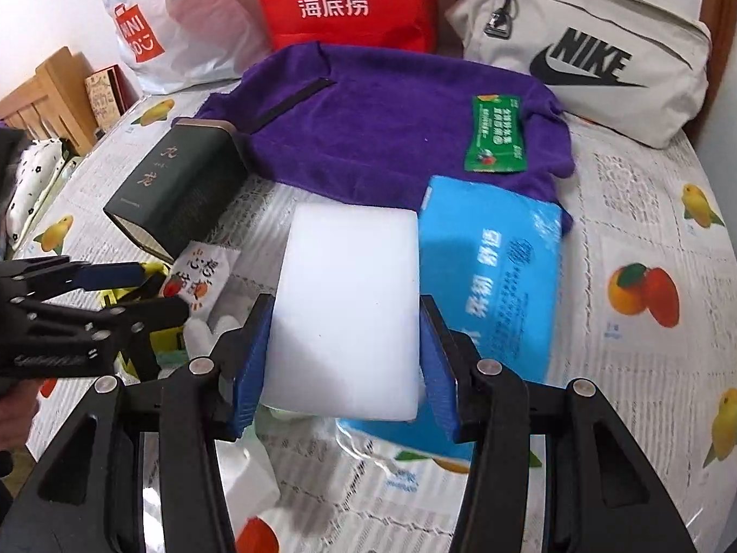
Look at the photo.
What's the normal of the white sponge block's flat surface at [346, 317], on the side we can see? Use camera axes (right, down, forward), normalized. x=0.04, y=-0.38, z=-0.92
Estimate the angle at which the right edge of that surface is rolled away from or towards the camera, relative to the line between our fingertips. 1 degree towards the camera
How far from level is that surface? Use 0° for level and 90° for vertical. 9 degrees
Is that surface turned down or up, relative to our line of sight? up
